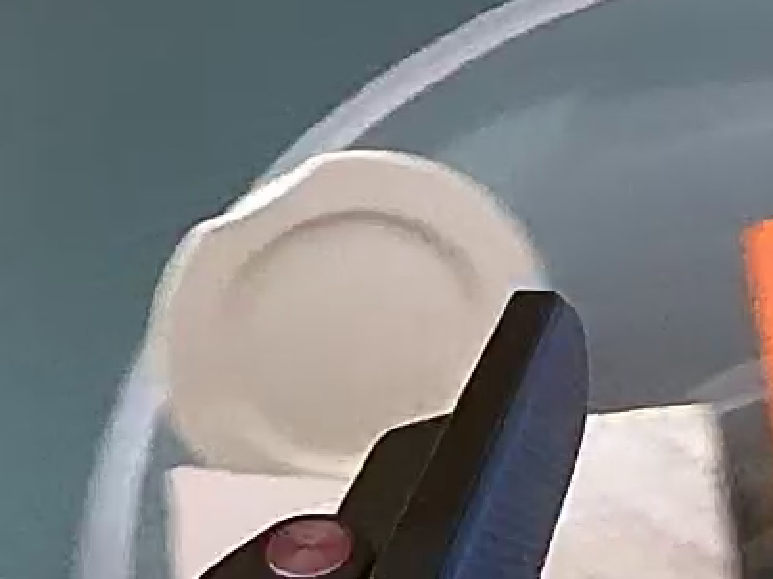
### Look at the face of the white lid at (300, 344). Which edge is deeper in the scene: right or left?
The right edge.

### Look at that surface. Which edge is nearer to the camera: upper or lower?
The upper edge.

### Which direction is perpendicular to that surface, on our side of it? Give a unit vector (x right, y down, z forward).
x=0.27, y=0.20, z=-0.94

